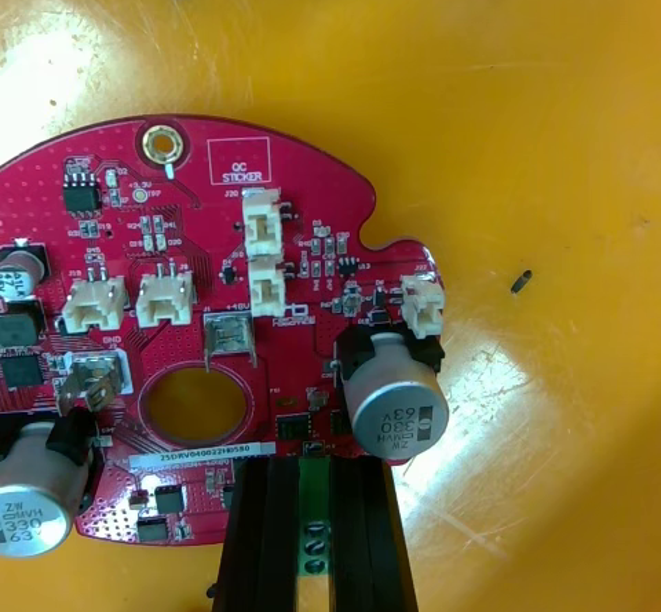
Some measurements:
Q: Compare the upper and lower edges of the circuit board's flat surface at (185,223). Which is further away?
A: lower
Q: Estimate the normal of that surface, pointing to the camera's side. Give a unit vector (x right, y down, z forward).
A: [0.16, 0.52, -0.84]
